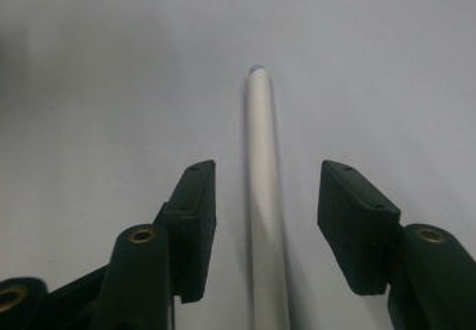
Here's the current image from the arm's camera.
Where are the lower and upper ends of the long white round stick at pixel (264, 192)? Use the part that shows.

(270, 329) and (258, 66)

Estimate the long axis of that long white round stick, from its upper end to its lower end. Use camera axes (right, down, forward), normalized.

[0.00, 0.86, -0.50]

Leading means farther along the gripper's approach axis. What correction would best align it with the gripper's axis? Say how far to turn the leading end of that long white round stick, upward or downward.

Turn it 42° down

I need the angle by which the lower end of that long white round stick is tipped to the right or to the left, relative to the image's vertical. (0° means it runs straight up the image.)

3° right

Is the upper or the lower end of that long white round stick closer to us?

Lower

